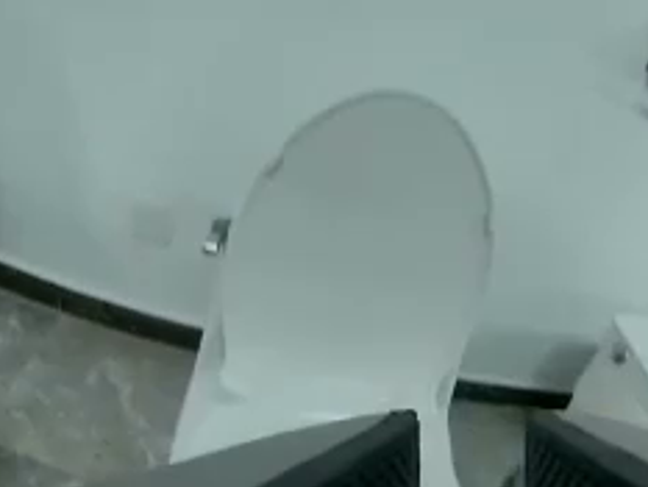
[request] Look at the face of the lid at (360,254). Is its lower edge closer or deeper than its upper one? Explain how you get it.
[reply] Normal (right, down, forward): x=-0.04, y=0.33, z=-0.94
Result: deeper
